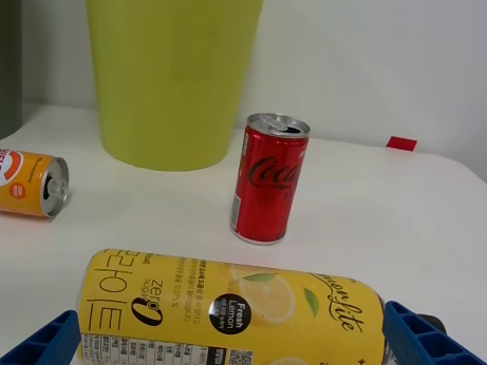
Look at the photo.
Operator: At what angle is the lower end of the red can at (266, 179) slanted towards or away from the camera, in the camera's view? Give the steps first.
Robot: Ends: lower (253, 243); upper (279, 115)
Axis, upper to lower (right, down, forward): (-0.15, 0.88, 0.46)
Result: 27 degrees away from the camera
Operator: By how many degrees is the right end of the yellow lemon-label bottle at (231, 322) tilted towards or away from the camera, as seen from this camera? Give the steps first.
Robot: Ends: right (388, 340); left (78, 304)
Axis, left to right (right, down, forward): (0.99, 0.13, 0.07)
Result: 6 degrees away from the camera
